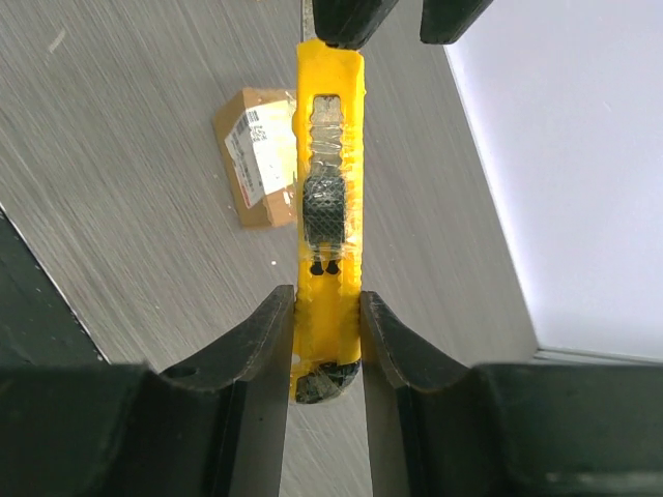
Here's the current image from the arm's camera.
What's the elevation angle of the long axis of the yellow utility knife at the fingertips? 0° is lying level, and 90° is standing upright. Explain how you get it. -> Ends: lower [329, 403]; upper [332, 1]
Axis, upper to lower (right, down, forward): (-0.01, 0.99, 0.14)
Up: (0.65, -0.06, -0.76)
Result: 9°.
